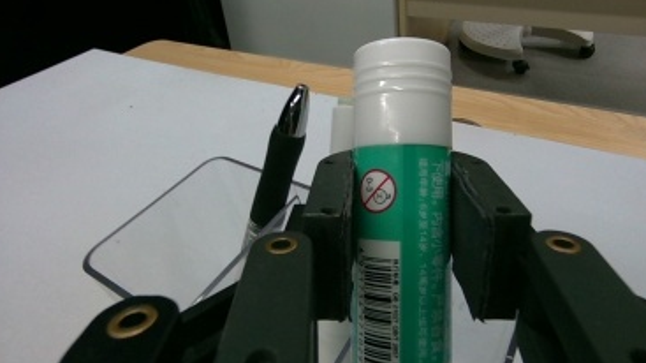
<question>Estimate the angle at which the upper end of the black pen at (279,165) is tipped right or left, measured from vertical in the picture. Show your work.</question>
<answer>Ends: upper (305,85); lower (251,248)
Result: 18° right</answer>
